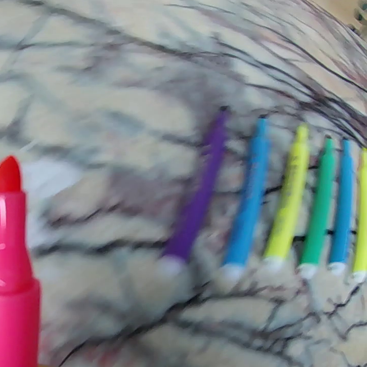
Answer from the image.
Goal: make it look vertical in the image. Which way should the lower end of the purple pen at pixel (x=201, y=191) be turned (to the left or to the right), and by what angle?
turn it 18 degrees right
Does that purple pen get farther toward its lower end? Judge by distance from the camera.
nope
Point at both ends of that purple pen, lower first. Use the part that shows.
(x=170, y=273) and (x=224, y=106)
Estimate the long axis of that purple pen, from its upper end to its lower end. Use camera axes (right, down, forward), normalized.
[-0.30, 0.80, -0.51]
